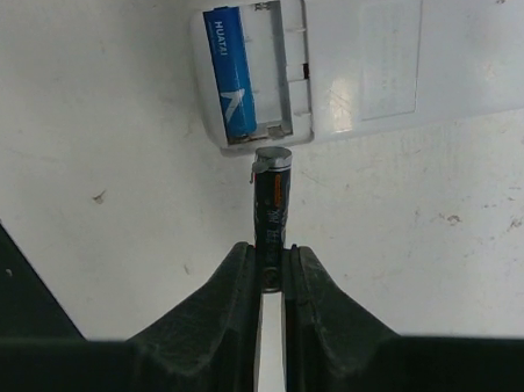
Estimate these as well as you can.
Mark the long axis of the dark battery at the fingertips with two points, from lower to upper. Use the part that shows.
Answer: (268, 291) and (272, 147)
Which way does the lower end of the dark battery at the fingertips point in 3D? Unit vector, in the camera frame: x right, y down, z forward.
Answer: (-0.02, 0.91, 0.41)
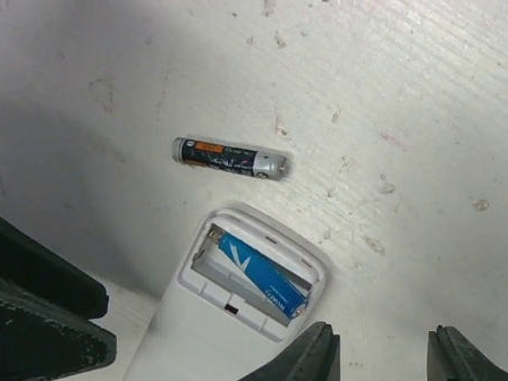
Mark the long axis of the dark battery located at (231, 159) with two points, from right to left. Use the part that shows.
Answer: (286, 169) and (172, 148)
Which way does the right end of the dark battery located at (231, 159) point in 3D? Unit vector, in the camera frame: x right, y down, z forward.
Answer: (0.93, 0.17, -0.33)
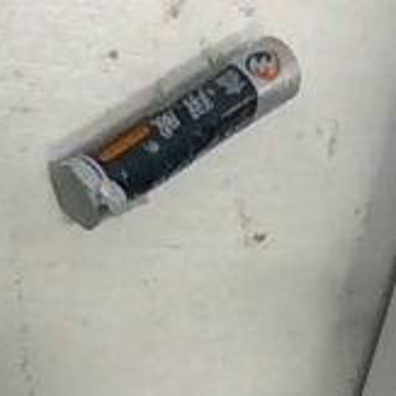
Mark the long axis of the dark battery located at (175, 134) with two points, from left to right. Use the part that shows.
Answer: (62, 207) and (295, 57)
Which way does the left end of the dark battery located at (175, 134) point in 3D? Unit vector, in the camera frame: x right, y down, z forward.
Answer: (-0.70, 0.44, -0.57)
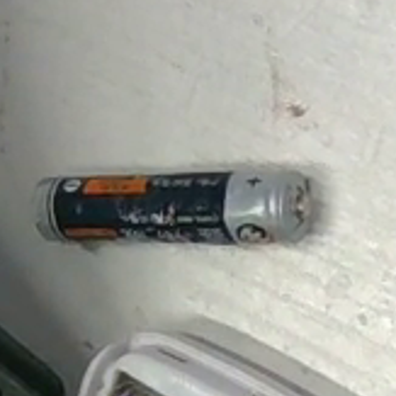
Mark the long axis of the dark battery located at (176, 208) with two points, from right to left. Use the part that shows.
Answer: (310, 209) and (38, 209)
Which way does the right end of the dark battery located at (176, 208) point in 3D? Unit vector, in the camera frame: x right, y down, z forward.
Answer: (0.89, -0.02, -0.46)
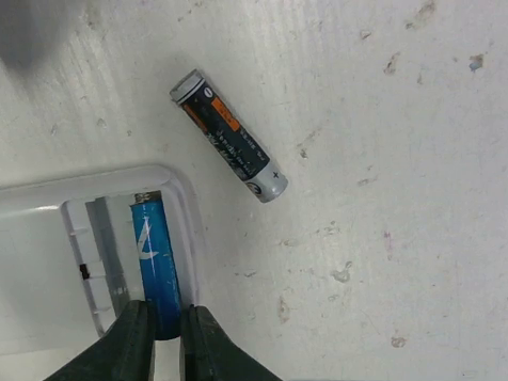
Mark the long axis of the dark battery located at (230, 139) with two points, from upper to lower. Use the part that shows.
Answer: (182, 80) and (278, 196)
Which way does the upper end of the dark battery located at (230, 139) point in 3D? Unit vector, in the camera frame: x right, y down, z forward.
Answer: (-0.61, -0.72, -0.34)
